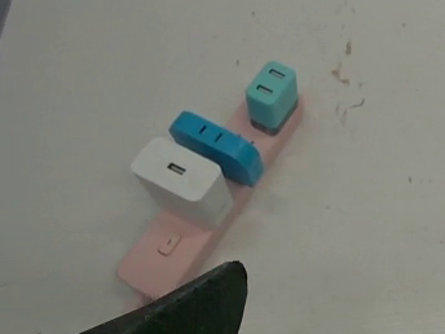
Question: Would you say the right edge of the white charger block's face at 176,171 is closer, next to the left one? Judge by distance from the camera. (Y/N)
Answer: Y

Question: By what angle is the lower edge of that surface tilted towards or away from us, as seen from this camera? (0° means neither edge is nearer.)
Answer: 23° towards.

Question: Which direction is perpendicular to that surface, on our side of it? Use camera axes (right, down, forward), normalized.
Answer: (-0.17, -0.39, -0.91)

